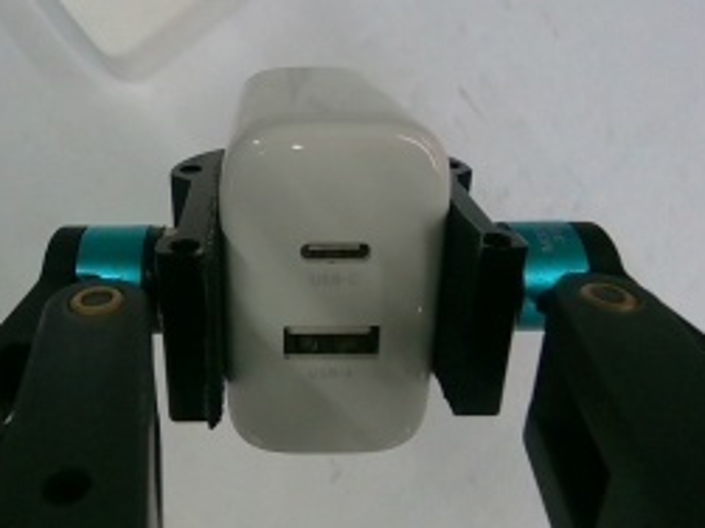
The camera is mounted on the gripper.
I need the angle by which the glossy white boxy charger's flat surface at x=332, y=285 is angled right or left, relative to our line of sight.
Right by 7 degrees.
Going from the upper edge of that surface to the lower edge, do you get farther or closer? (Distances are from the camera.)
Farther.
